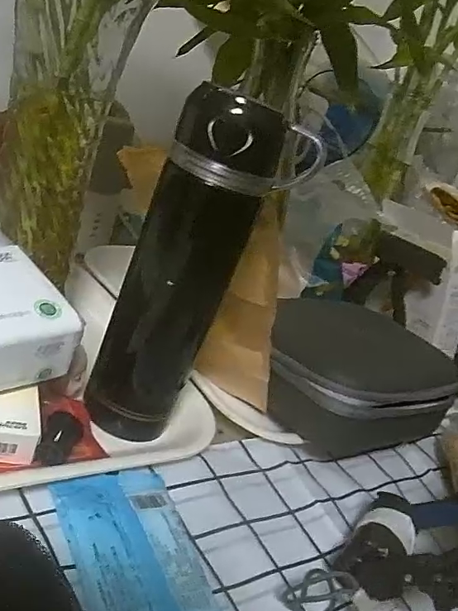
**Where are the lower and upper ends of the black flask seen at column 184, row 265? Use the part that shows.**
column 110, row 433 and column 252, row 98

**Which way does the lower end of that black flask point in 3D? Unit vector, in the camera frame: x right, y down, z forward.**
[-0.43, 0.84, 0.35]

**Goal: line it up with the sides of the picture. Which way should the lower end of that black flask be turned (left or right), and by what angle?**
Turn it 23 deg right

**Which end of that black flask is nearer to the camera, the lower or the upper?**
Upper

